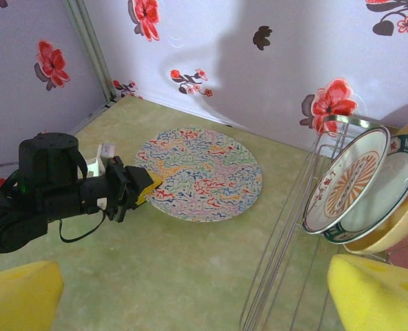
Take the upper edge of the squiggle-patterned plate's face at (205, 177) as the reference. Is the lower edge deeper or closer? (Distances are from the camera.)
closer
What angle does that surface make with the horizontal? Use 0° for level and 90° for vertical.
11 degrees
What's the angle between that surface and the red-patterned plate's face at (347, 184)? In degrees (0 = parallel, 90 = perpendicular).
78 degrees
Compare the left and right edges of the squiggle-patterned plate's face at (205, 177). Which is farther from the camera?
right
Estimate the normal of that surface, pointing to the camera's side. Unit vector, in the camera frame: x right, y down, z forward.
(0.12, -0.70, -0.70)
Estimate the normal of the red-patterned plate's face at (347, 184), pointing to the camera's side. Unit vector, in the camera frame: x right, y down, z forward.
(-0.85, -0.52, 0.09)
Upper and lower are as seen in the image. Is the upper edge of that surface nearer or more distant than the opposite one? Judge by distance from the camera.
more distant
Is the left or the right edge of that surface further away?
left
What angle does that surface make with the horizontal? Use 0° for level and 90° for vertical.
70 degrees
